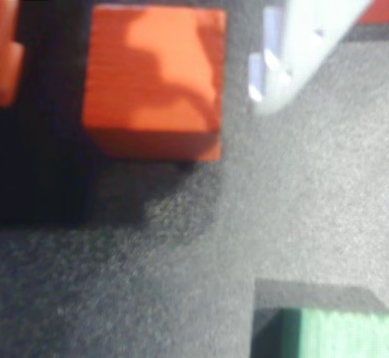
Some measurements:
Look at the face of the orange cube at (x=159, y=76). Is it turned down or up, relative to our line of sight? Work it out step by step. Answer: Normal (right, down, forward): (-0.02, -0.18, -0.98)
Result: Up
